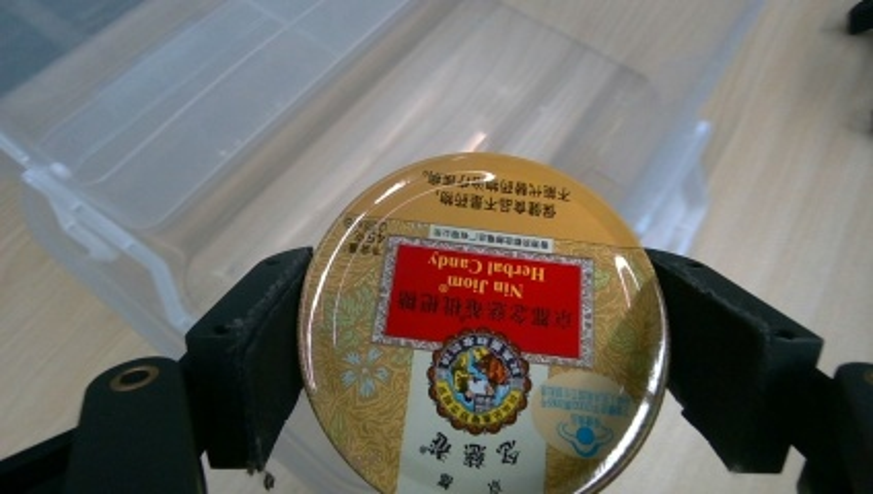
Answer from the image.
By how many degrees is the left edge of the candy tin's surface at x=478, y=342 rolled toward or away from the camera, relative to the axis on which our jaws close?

Toward the camera by 1 deg.

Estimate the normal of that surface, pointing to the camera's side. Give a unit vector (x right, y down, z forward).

x=0.02, y=-0.30, z=-0.95

